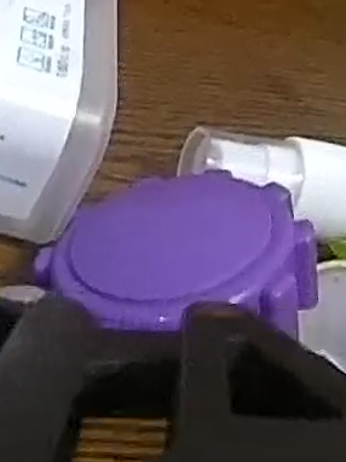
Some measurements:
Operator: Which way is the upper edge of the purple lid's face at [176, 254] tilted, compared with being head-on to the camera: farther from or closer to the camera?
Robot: Farther from the camera
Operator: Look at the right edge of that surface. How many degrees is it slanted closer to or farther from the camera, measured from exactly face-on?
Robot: 5° closer to the camera
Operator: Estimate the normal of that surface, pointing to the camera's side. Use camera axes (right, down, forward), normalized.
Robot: (-0.07, -0.73, -0.68)
